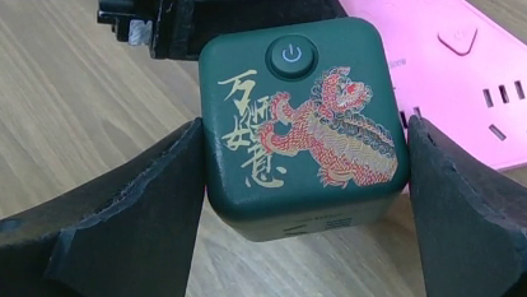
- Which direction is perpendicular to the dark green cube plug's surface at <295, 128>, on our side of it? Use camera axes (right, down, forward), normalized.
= x=-0.08, y=-0.24, z=-0.97
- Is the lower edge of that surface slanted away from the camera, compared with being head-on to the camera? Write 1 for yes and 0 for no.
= 0
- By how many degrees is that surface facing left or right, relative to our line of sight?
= 1° left
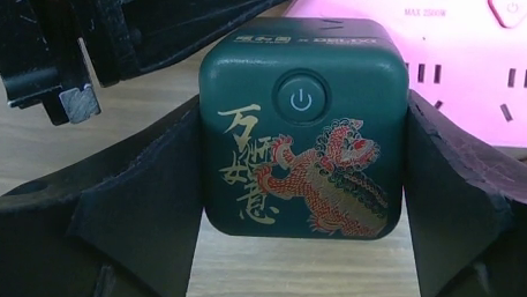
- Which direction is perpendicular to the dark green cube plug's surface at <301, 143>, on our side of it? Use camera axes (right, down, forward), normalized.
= x=-0.14, y=0.36, z=-0.92
